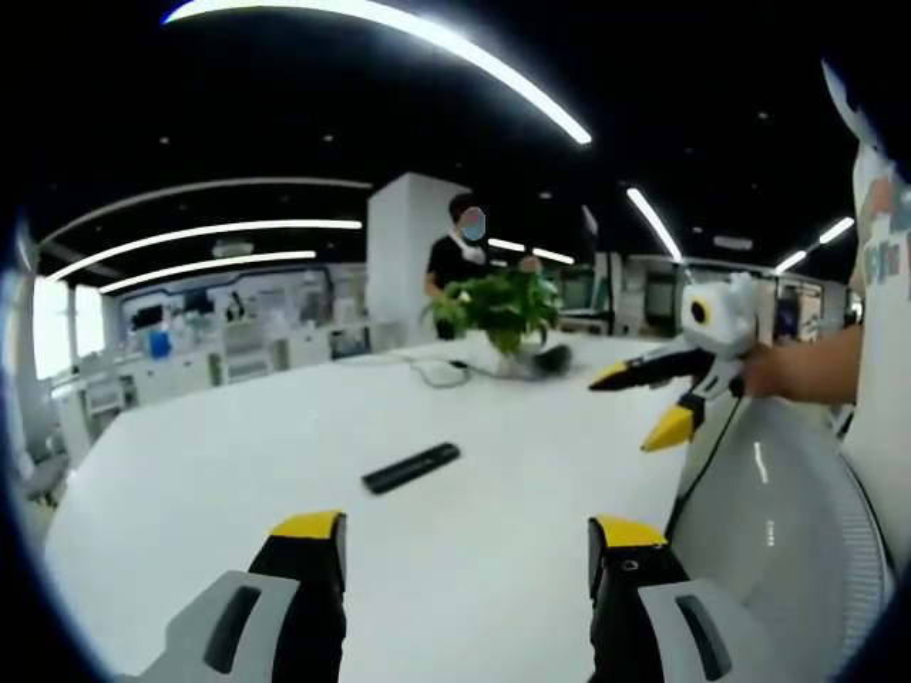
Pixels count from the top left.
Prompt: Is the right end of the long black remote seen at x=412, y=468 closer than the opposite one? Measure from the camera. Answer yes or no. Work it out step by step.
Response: Ends: right x=457, y=447; left x=366, y=488
Axis, left to right (right, down, forward): [0.72, -0.13, 0.68]
Result: No.

